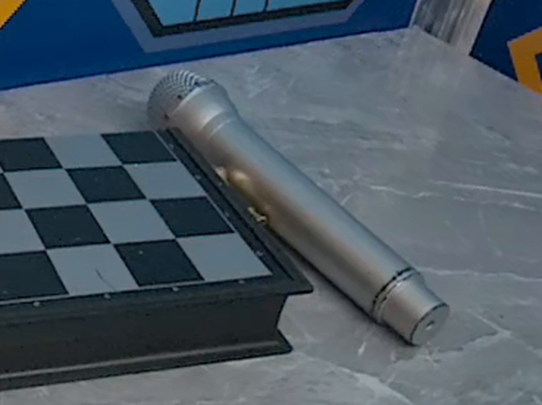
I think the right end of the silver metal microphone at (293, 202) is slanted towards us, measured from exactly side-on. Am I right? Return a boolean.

True

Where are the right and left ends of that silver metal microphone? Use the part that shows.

(434, 332) and (160, 79)

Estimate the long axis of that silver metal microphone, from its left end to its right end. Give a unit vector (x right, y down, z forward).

[0.62, 0.57, -0.53]

